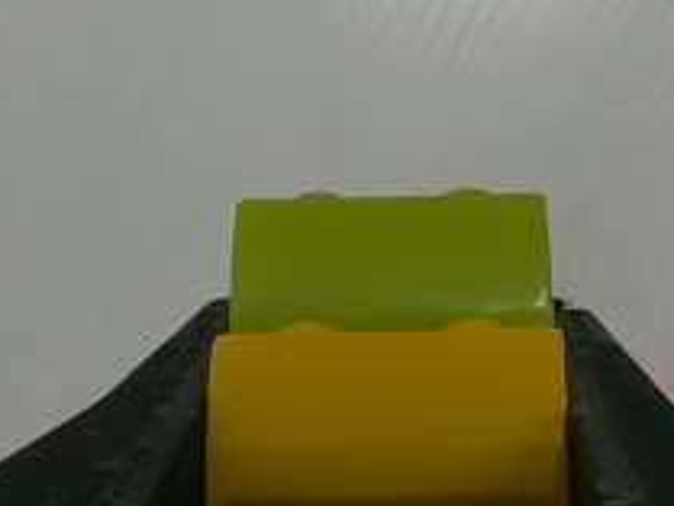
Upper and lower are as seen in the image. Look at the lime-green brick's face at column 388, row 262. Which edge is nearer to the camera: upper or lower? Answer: The lower edge.
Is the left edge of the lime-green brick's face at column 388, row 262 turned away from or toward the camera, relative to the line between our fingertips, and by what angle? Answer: 1 degree toward the camera.
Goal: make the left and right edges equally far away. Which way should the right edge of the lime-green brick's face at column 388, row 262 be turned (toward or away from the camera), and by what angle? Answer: Turn it 2 degrees away from the camera.
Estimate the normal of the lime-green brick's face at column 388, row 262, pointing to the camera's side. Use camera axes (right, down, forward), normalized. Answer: x=-0.07, y=-0.47, z=-0.88
